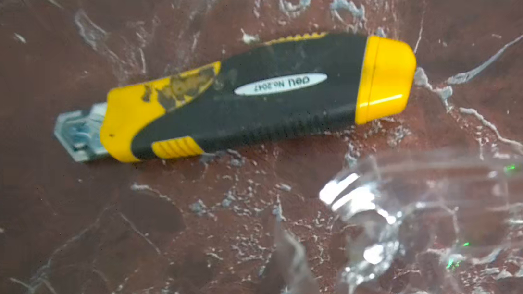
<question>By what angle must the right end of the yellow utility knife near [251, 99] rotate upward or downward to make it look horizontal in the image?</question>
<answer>turn it 13 deg down</answer>
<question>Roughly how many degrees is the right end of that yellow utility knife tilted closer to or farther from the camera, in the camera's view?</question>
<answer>12 deg closer</answer>
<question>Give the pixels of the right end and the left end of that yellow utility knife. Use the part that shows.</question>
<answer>[415, 60] and [61, 145]</answer>
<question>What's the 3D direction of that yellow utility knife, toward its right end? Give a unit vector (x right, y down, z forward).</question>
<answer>(0.95, -0.25, -0.18)</answer>
